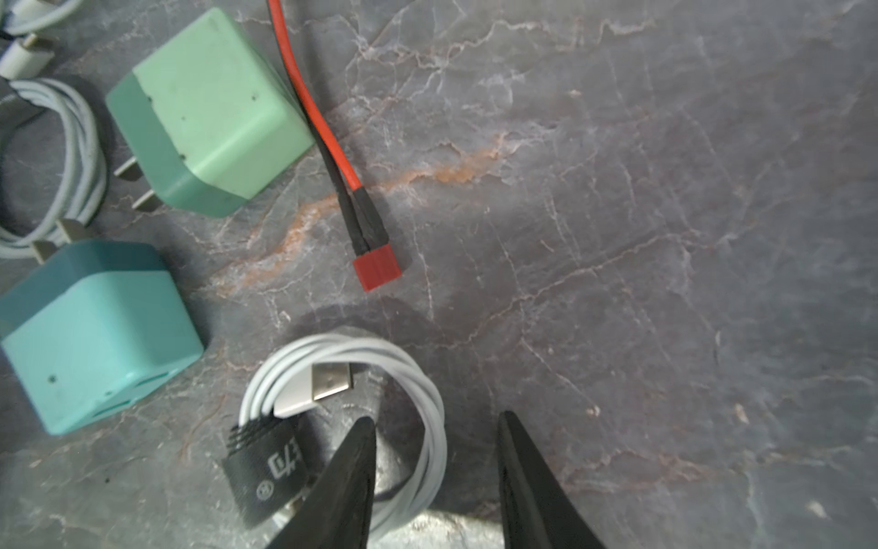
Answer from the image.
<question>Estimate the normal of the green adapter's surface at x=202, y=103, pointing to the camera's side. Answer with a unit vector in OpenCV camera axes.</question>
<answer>[-0.06, -0.02, -1.00]</answer>
